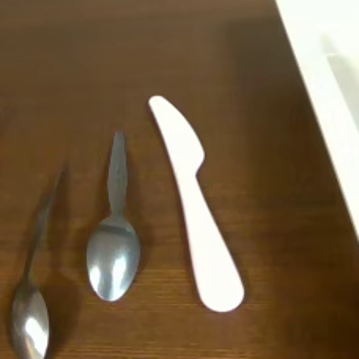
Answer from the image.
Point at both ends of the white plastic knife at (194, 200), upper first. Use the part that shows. (167, 93) and (222, 312)
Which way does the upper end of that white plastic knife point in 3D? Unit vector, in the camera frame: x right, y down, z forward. x=-0.16, y=-0.71, z=0.68
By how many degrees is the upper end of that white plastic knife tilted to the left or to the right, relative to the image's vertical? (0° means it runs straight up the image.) Left by 14°
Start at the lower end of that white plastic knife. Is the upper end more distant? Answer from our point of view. Yes
